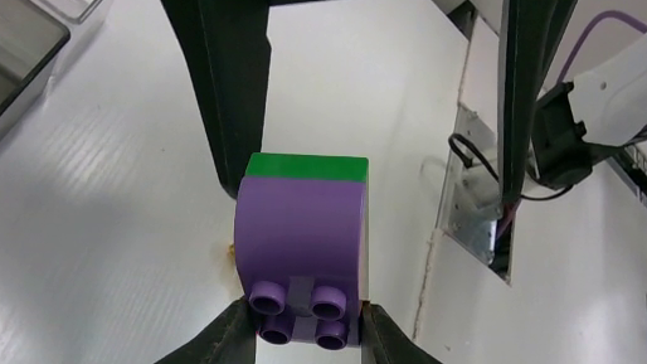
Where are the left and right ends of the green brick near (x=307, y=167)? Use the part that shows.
(x=246, y=163) and (x=367, y=171)
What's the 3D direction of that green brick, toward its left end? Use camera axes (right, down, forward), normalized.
(-0.99, -0.06, 0.14)
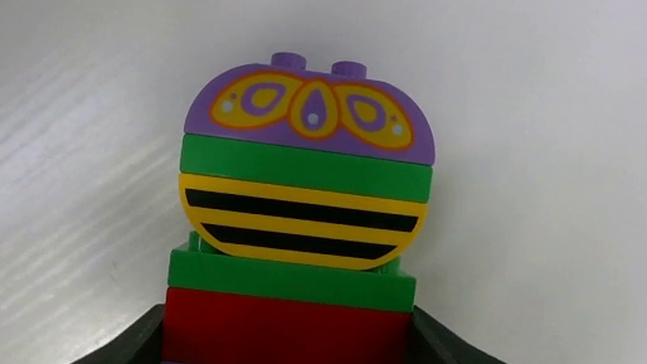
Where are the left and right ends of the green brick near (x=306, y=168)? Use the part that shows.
(x=181, y=152) and (x=430, y=185)
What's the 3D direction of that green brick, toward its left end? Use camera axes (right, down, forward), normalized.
(-0.99, -0.13, -0.10)
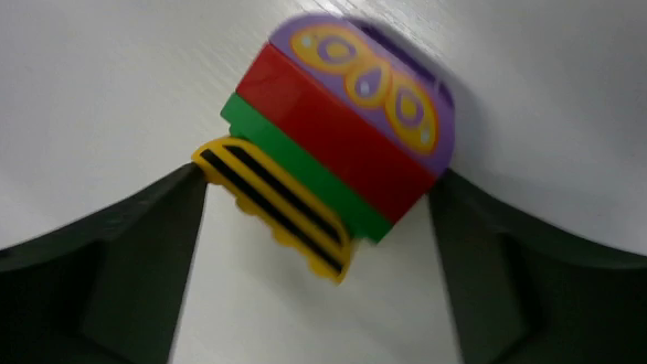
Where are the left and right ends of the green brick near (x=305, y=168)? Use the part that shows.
(x=226, y=101) and (x=384, y=236)
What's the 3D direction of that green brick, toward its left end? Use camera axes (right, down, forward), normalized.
(-0.76, -0.64, 0.09)
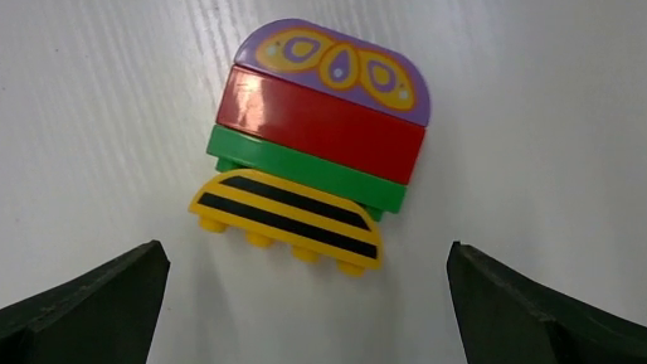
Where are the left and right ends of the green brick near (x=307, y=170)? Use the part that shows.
(x=210, y=138) and (x=402, y=201)
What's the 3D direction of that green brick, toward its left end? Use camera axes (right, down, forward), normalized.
(-0.95, -0.31, -0.05)
